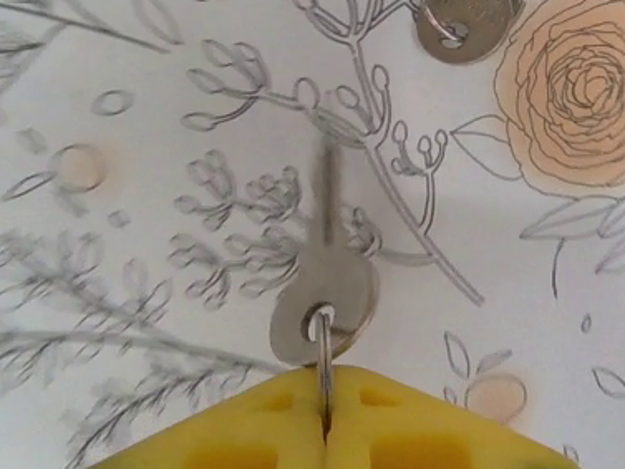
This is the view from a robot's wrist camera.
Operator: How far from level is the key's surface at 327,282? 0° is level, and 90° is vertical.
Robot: 0 degrees
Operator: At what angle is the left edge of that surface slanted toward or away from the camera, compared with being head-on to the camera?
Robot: toward by 4 degrees
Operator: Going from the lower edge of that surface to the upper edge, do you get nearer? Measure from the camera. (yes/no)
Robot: yes
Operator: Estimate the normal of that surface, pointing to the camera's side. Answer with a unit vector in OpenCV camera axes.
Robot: (0.05, 0.31, -0.95)
